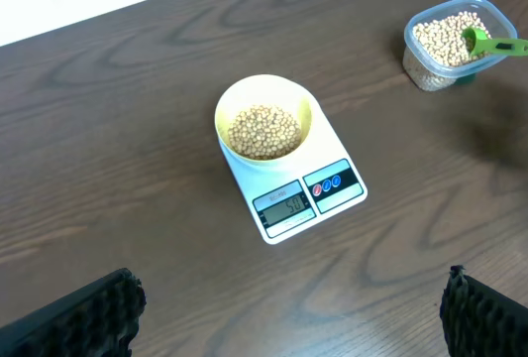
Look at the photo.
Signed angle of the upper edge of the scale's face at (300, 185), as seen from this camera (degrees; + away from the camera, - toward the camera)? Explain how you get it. Normal (right, down, forward): (0.01, -0.26, -0.97)
Result: 14
